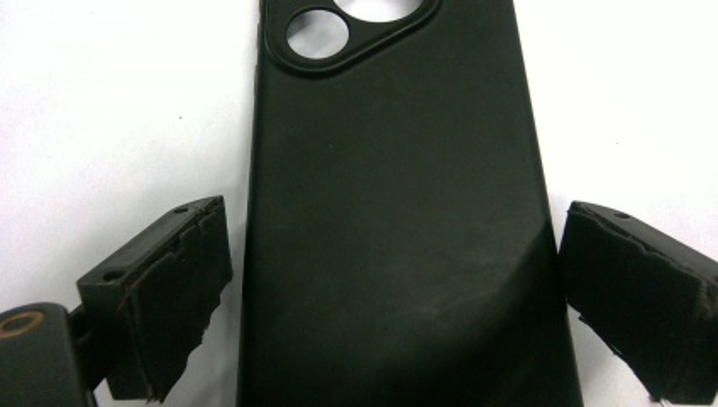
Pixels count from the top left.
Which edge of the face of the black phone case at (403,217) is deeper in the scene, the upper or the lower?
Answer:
Upper.
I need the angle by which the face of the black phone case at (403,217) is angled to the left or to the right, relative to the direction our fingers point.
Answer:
2° left.
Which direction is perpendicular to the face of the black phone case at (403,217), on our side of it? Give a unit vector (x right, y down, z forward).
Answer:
[-0.03, -0.25, -0.97]
